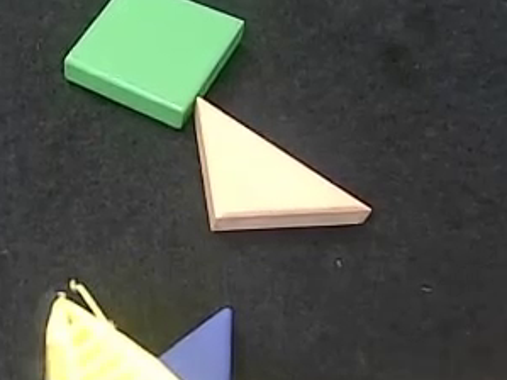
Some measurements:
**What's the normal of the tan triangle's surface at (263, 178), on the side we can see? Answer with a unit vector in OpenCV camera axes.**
(0.19, -0.48, -0.86)

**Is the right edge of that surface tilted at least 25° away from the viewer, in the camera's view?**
no

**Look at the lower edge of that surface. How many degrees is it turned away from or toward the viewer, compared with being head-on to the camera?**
30° toward the viewer

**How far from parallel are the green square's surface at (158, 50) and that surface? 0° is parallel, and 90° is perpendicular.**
2°

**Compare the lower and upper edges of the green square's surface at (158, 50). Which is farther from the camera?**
the upper edge

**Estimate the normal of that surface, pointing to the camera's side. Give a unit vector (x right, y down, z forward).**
(0.17, -0.51, -0.85)

